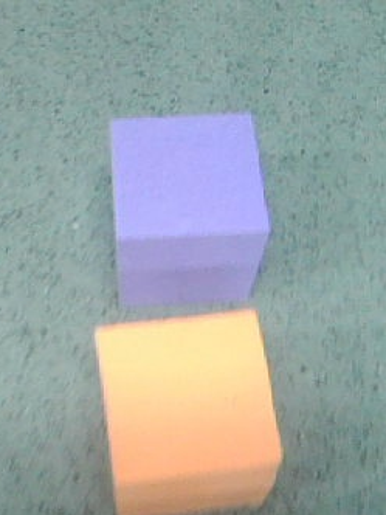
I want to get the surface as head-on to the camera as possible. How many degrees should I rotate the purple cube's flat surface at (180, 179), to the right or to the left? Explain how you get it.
Normal (right, down, forward): (0.06, -0.51, -0.86)
Result: Turn it 3 degrees left
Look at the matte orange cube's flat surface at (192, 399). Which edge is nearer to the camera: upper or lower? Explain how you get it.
Normal (right, down, forward): (0.06, -0.54, -0.84)
Result: Lower
